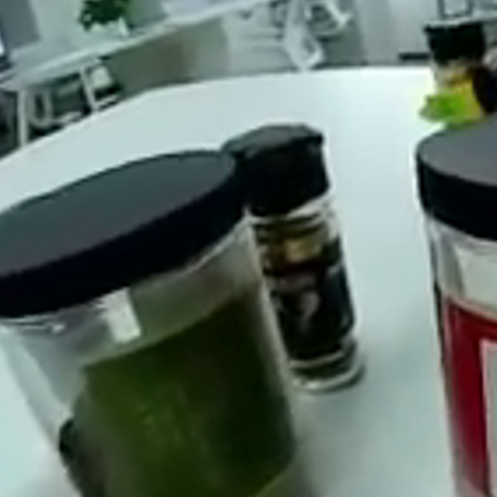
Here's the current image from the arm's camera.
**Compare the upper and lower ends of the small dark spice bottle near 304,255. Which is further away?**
The lower end.

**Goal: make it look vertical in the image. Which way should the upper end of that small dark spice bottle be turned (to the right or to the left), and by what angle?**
Turn it to the right by 11 degrees.

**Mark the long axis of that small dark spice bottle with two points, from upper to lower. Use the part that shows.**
278,124 and 328,388

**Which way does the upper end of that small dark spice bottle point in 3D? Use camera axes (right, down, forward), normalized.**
[-0.21, -0.92, -0.33]

